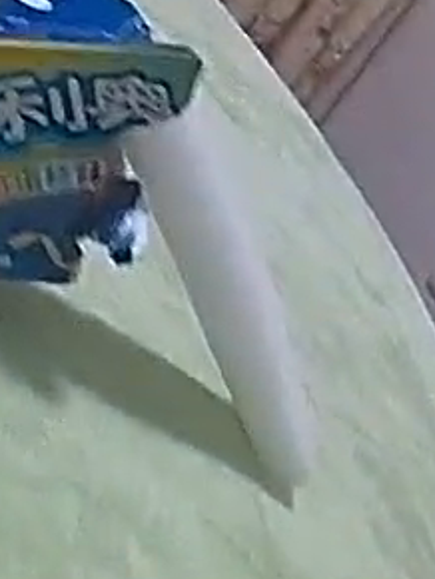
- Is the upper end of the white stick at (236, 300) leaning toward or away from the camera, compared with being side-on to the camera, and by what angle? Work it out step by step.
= Ends: upper (156, 111); lower (301, 495)
Axis, lower to upper (right, down, forward): [-0.29, -0.76, -0.58]
Result: Toward the camera by 37 degrees.
